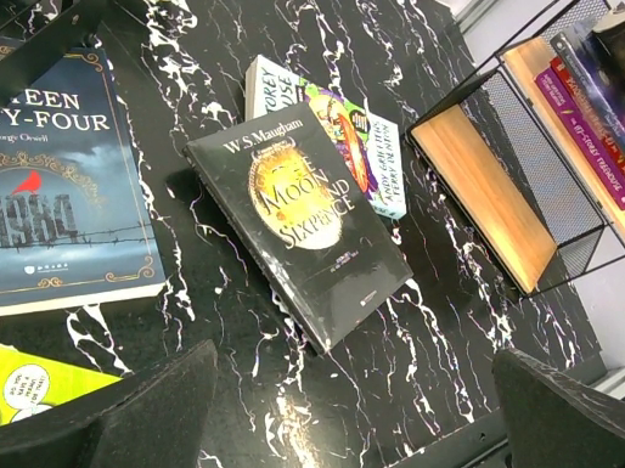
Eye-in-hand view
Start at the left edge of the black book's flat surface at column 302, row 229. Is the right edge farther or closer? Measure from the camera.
Farther.
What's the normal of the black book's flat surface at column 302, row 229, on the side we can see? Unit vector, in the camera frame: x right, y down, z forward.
(0.52, -0.35, -0.78)
